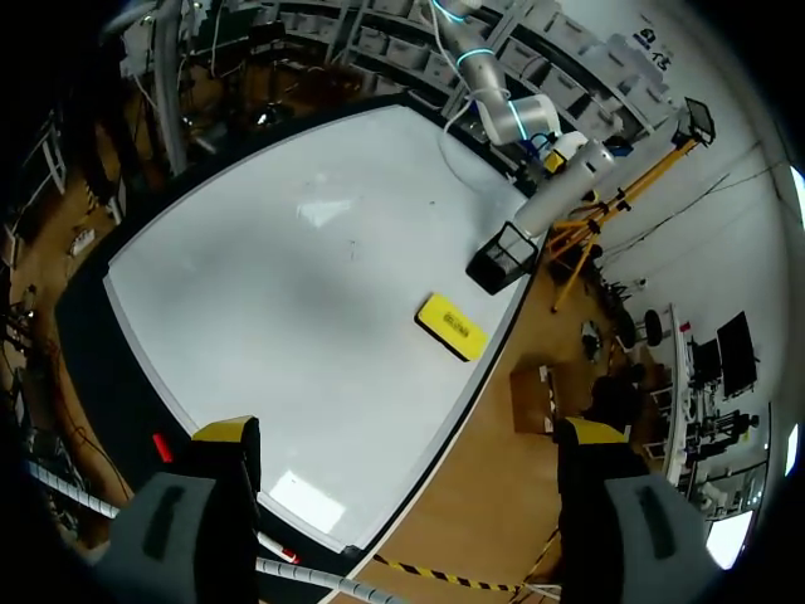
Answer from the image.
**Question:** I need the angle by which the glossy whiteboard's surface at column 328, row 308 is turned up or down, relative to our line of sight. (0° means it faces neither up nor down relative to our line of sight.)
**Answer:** 21° up

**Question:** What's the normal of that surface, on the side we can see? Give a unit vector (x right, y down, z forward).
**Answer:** x=0.34, y=-0.39, z=-0.86

